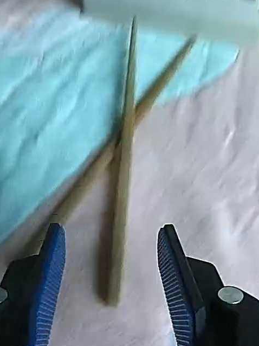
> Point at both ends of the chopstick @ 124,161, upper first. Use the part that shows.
134,17 and 112,305
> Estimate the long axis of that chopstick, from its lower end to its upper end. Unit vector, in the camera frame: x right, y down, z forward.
[0.05, -0.82, 0.57]
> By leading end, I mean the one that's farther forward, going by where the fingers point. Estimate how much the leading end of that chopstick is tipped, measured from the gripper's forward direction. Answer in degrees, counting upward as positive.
37
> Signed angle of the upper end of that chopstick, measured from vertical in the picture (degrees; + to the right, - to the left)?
4
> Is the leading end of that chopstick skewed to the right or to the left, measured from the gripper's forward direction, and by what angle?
7 deg to the right
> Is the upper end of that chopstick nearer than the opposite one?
no
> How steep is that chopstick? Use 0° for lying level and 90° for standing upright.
1 deg
